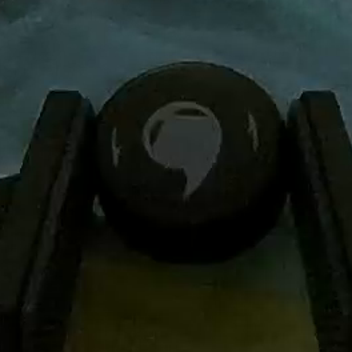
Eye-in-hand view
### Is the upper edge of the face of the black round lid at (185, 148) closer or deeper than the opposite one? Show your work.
Normal (right, down, forward): x=-0.06, y=-0.35, z=-0.93
Result: Deeper.

